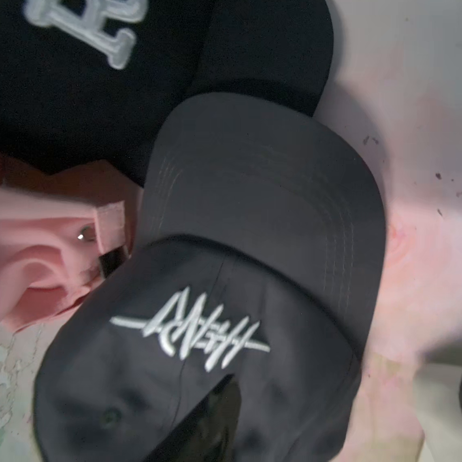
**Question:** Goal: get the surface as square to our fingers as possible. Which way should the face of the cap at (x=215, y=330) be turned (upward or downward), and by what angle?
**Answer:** Turn it down by 28 degrees.

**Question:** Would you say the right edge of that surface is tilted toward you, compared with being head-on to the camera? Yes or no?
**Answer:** Yes.

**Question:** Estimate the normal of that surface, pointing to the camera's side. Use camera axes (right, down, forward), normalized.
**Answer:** [-0.26, -0.01, -0.97]

